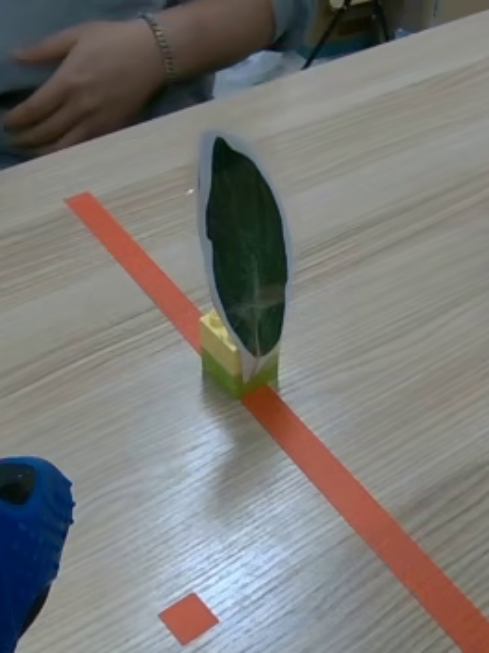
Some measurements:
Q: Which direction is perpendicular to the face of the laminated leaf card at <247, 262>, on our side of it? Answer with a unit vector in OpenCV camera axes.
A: x=0.58, y=0.46, z=-0.67
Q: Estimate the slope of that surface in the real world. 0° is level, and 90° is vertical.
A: 84°.
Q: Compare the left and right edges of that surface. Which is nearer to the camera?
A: The left edge.
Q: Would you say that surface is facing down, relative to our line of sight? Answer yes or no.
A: Yes.
